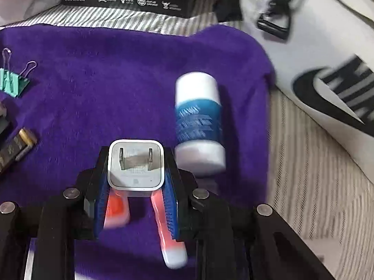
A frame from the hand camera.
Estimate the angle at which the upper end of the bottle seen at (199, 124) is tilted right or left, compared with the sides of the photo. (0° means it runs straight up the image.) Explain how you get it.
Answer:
Ends: upper (197, 71); lower (197, 177)
Result: 0 degrees
